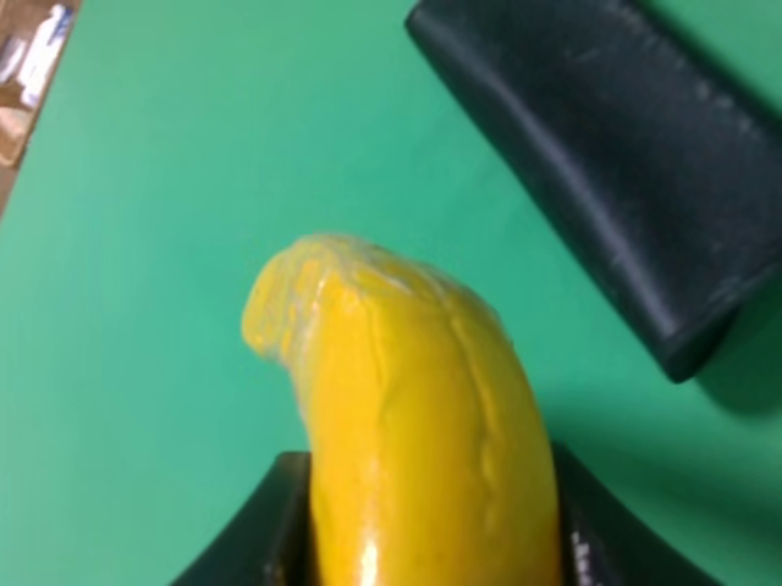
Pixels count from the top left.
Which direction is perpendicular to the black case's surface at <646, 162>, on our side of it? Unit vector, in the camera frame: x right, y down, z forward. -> [-0.50, -0.33, -0.80]
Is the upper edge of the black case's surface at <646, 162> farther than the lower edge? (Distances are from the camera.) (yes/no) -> yes
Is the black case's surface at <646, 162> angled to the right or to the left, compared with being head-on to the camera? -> left
